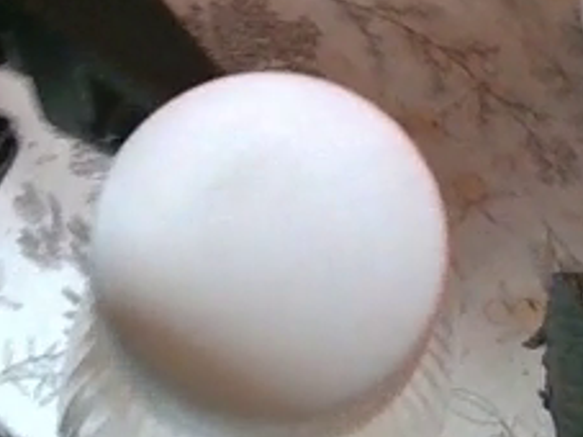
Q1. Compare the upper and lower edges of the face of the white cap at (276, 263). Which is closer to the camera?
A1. Lower.

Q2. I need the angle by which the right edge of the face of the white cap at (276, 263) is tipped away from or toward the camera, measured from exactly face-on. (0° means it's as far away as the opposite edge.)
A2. Away by 10°.

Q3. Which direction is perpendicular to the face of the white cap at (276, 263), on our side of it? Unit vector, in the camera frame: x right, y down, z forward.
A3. (0.18, -0.26, -0.95)

